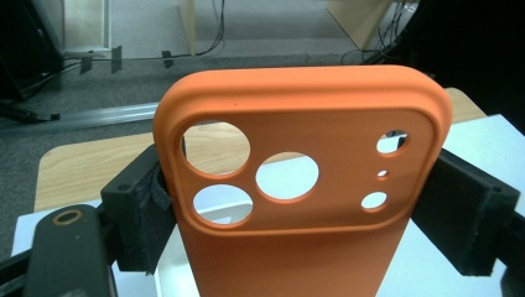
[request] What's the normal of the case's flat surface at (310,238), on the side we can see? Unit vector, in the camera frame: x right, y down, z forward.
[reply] x=0.04, y=0.49, z=-0.87
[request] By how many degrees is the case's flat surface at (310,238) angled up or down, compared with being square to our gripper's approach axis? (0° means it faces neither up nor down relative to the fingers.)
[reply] down by 12°
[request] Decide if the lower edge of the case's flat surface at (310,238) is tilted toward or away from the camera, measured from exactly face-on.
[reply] away from the camera
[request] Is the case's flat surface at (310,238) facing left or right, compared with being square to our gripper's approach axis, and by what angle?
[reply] right by 2°
